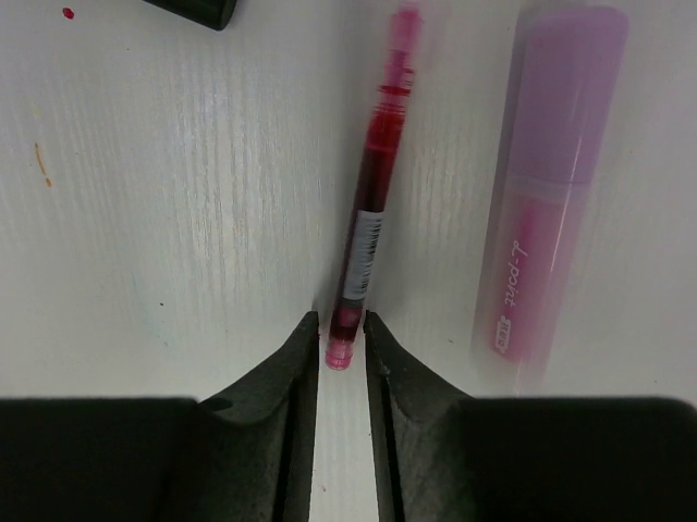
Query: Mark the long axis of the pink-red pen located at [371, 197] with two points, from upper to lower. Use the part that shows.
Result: [411, 4] and [335, 369]
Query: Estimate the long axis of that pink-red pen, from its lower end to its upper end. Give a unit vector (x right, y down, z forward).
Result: [0.19, -0.93, -0.31]
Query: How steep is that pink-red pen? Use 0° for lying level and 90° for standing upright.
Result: 6 degrees.
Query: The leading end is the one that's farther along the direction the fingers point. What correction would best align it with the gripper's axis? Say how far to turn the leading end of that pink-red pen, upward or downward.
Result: Turn it down by 59 degrees.
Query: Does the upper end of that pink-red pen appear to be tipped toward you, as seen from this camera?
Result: Yes.
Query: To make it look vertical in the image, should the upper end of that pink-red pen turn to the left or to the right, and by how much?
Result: Turn it left by 12 degrees.
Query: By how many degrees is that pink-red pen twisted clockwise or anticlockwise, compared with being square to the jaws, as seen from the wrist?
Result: Clockwise by 13 degrees.
